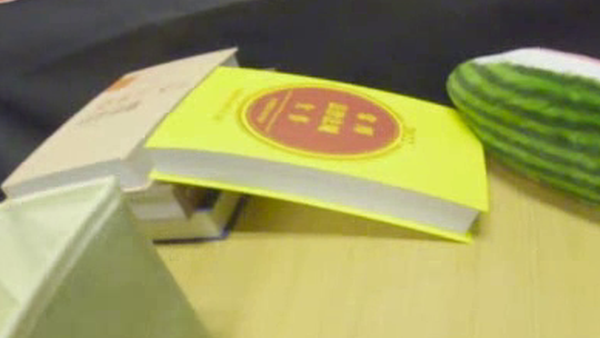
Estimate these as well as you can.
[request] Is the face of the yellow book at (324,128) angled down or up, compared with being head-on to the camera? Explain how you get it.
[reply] Normal (right, down, forward): x=0.12, y=-0.80, z=-0.59
Result: up
